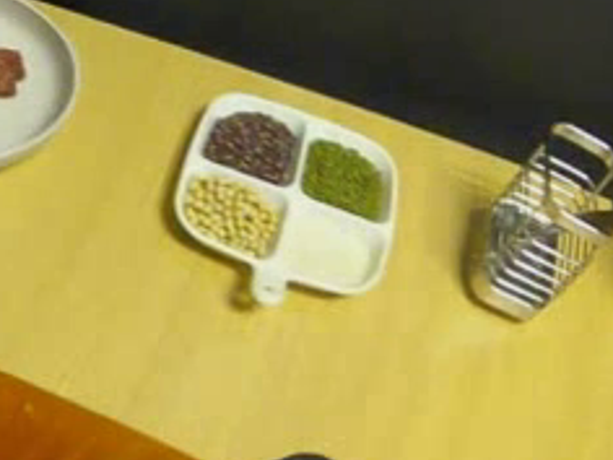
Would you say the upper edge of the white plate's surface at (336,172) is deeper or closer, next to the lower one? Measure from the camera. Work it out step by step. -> Normal (right, down, forward): x=0.38, y=-0.61, z=-0.70
Result: Deeper.
